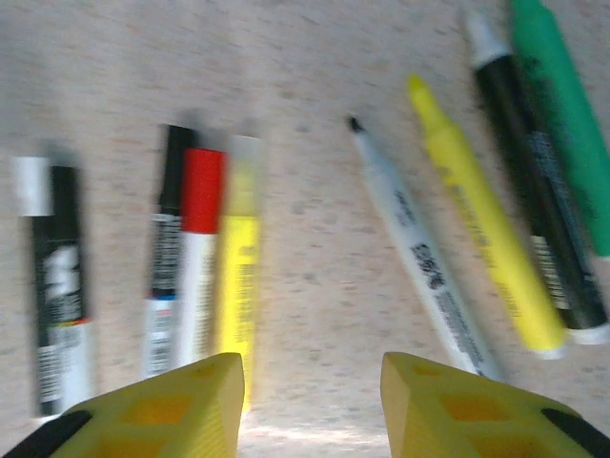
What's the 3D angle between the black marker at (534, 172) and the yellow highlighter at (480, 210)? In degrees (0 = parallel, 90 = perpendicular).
8°

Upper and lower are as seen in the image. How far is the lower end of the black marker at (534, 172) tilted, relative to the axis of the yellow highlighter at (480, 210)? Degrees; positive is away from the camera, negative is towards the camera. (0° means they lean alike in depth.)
-1

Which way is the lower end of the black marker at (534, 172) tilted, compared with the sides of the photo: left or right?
right

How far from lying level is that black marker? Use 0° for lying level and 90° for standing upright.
1°

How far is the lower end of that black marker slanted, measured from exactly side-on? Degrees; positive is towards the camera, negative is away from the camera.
0

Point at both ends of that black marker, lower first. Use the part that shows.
(596, 344) and (473, 8)

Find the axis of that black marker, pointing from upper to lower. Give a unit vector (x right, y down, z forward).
(0.32, 0.95, -0.05)

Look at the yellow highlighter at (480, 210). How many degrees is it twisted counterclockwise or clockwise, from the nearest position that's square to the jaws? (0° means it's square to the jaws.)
29° counterclockwise

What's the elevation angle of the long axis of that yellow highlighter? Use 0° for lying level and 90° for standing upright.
2°

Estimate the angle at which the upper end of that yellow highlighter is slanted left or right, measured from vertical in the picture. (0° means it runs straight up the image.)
28° left

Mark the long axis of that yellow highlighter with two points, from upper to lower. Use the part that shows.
(409, 77) and (558, 358)

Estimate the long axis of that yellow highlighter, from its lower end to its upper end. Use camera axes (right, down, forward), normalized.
(-0.43, -0.90, 0.10)

